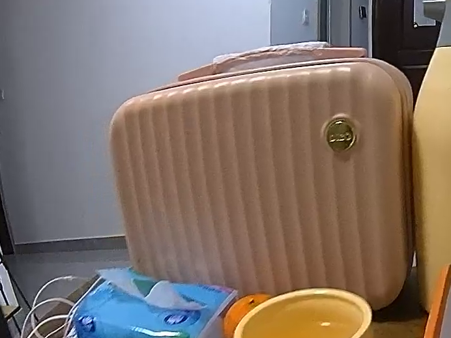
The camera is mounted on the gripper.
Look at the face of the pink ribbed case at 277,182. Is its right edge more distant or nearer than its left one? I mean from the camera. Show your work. Normal (right, down, forward): (-0.44, 0.22, -0.87)
Result: Nearer.
